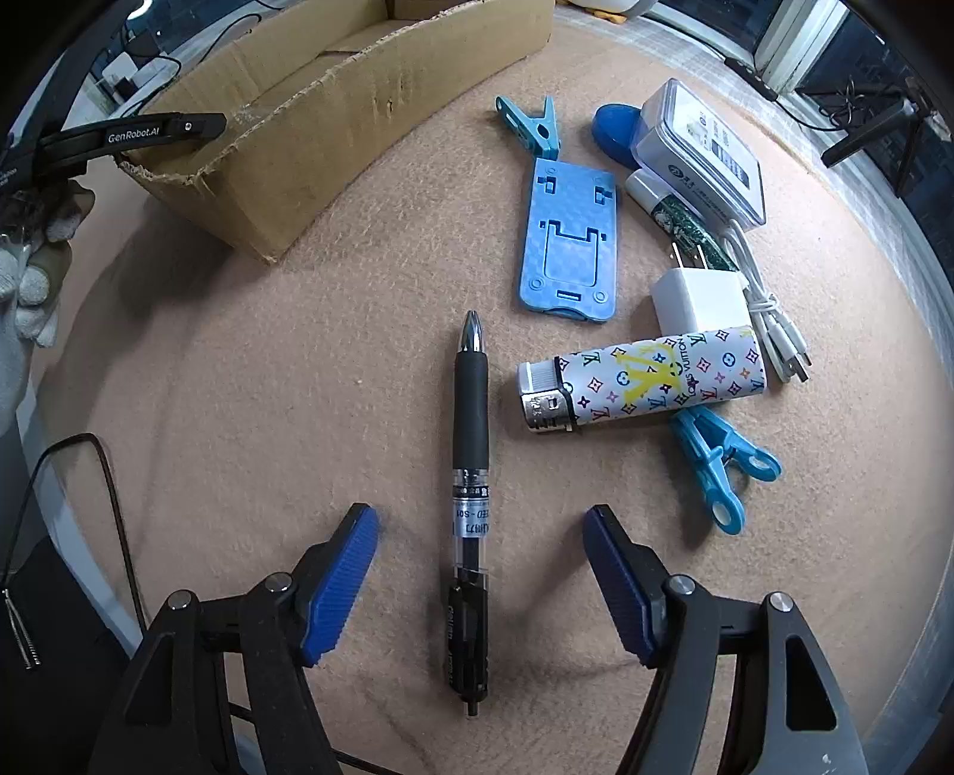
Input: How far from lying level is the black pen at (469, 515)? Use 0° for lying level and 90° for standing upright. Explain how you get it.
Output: Ends: upper (473, 311); lower (468, 716)
Axis, lower to upper (right, down, forward): (0.01, -0.98, 0.20)
Up: (0.00, -0.21, -0.98)
Result: 1 degree
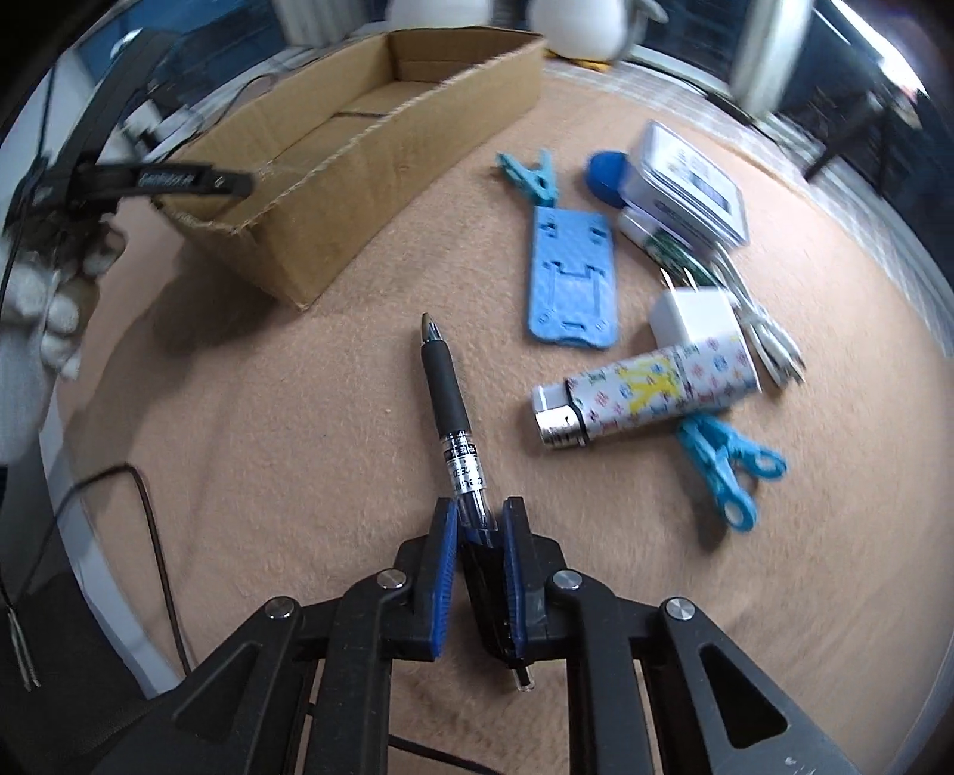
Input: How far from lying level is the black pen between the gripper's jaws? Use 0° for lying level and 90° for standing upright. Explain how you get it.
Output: Ends: upper (426, 312); lower (483, 548)
Axis, lower to upper (right, down, forward): (-0.24, -0.90, 0.35)
Up: (-0.06, -0.37, -0.93)
Result: 1 degree
